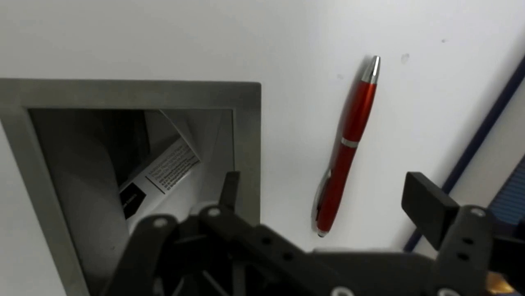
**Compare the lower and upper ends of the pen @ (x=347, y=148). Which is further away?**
the lower end

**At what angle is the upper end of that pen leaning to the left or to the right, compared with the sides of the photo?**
to the right by 18 deg

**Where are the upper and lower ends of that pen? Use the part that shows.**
(x=377, y=55) and (x=318, y=235)

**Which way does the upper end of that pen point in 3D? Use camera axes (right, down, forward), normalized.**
x=0.17, y=-0.88, z=-0.44

